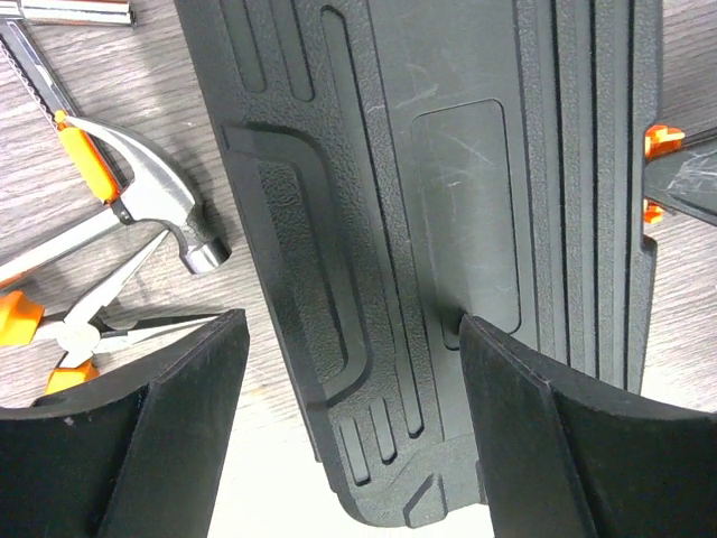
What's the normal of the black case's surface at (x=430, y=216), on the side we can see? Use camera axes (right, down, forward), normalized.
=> (0.18, 0.31, -0.93)
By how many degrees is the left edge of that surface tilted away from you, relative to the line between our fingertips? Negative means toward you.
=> -10
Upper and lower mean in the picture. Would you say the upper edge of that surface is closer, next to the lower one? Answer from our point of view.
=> yes
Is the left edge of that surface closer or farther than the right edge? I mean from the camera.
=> closer
